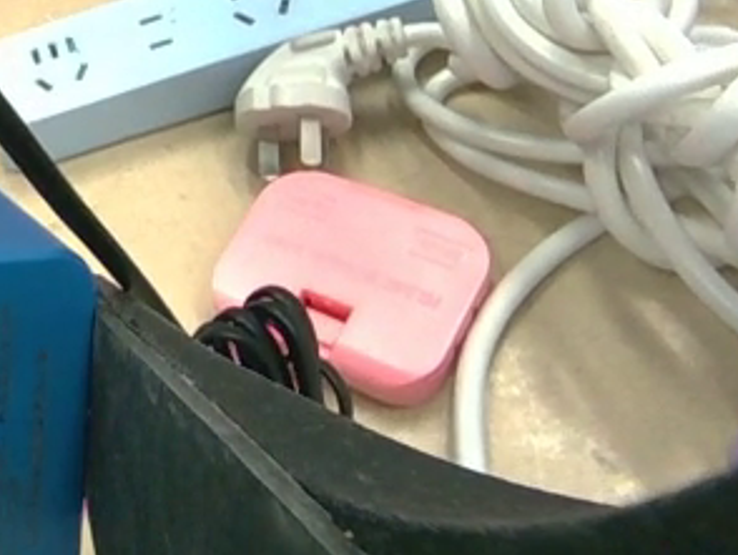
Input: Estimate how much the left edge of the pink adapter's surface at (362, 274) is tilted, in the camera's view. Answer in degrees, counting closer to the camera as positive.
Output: -1
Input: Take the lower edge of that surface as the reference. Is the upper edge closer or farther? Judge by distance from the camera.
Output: Farther.
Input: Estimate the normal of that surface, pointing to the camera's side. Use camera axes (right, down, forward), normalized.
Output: x=-0.02, y=-0.51, z=-0.86
